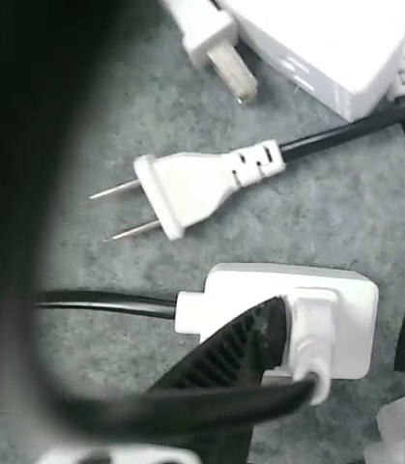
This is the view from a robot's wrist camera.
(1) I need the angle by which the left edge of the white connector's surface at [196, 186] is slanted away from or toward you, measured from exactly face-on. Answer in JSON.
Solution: {"direction": "away", "degrees": 6}
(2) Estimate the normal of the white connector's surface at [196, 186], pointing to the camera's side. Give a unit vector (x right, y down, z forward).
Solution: x=-0.09, y=0.21, z=-0.97
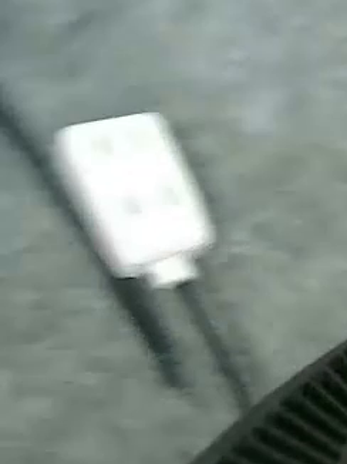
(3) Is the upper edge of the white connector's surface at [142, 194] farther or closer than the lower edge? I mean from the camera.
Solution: Farther
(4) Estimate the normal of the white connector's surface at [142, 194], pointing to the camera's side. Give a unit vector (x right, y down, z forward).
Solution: x=0.13, y=-0.25, z=-0.96
